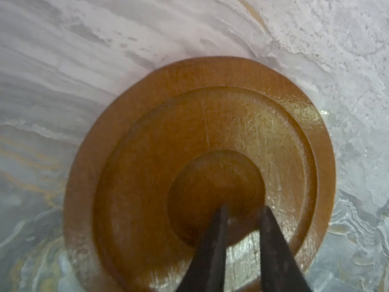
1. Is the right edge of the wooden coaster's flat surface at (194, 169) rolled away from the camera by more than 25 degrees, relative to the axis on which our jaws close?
No.
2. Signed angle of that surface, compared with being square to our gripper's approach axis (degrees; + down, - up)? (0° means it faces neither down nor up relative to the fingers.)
-20
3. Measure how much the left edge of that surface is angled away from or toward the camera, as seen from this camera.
Toward by 2 degrees.
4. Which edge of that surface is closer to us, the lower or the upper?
Upper.
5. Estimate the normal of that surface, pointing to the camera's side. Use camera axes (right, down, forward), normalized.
[0.03, 0.33, -0.94]
